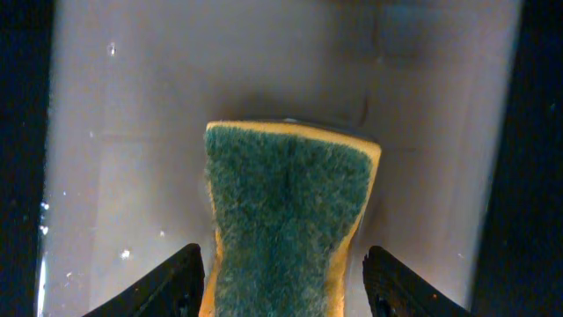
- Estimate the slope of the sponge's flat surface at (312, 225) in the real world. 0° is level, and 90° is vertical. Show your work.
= Normal (right, down, forward): x=-0.06, y=0.09, z=-0.99
Up: x=-0.09, y=0.06, z=-0.99
Result: 3 degrees
